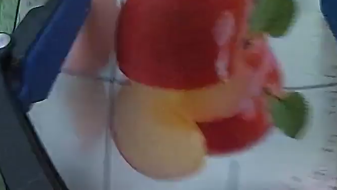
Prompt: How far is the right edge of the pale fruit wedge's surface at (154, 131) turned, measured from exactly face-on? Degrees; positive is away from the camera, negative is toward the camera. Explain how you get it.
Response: Normal (right, down, forward): [-0.08, 0.16, -0.98]
Result: -7

